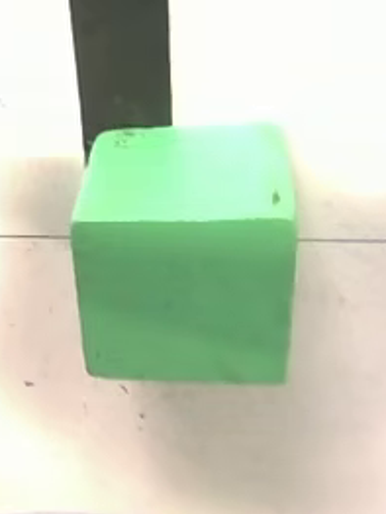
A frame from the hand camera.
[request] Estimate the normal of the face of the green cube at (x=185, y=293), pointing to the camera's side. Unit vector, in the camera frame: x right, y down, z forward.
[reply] x=-0.03, y=0.54, z=-0.84
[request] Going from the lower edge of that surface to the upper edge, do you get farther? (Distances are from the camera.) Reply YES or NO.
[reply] NO
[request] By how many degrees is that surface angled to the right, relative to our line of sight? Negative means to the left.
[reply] -3
